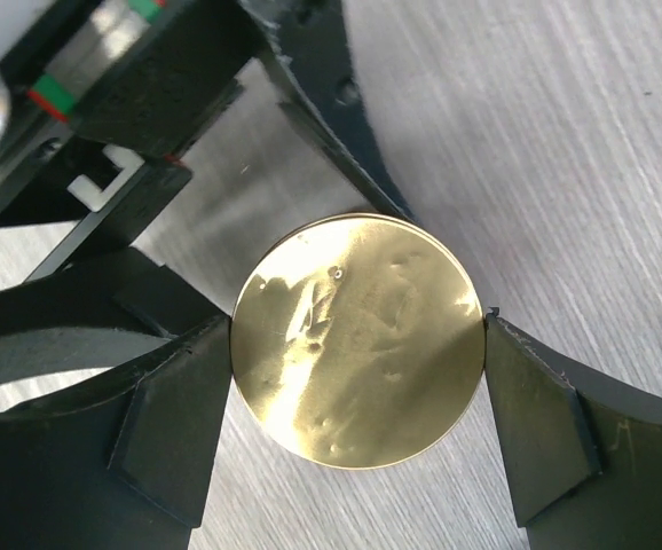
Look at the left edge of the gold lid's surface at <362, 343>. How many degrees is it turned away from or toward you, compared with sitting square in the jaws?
toward by 1°

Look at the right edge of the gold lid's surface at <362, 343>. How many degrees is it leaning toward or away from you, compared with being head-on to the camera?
0°

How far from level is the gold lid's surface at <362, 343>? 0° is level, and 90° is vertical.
3°

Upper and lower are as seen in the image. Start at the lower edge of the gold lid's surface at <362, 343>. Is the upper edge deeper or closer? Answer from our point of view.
closer

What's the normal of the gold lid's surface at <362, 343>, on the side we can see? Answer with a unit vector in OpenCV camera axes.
(-0.07, 0.12, -0.99)

